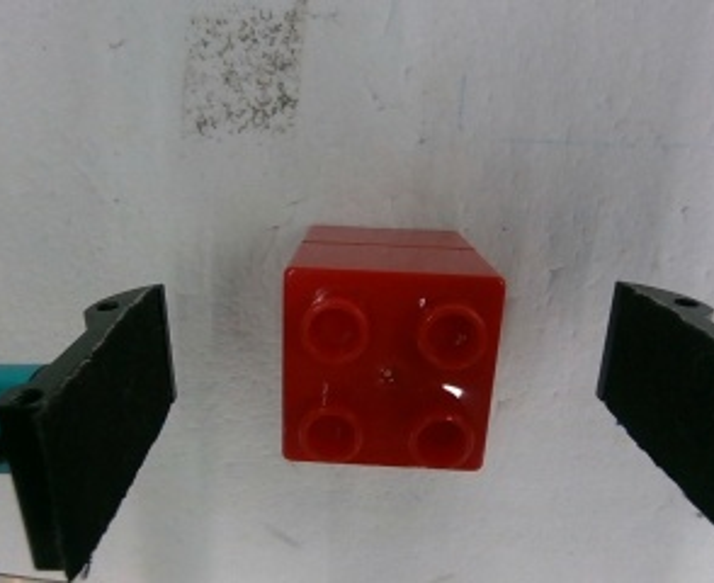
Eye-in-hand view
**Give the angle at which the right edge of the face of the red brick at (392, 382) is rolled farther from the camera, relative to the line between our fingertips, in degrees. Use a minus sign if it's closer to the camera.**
-3

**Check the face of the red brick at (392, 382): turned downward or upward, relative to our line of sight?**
down

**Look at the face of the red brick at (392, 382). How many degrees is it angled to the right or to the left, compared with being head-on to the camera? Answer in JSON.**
{"direction": "right", "degrees": 4}

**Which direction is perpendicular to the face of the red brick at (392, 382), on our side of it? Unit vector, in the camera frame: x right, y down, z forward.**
[0.01, 0.21, -0.98]

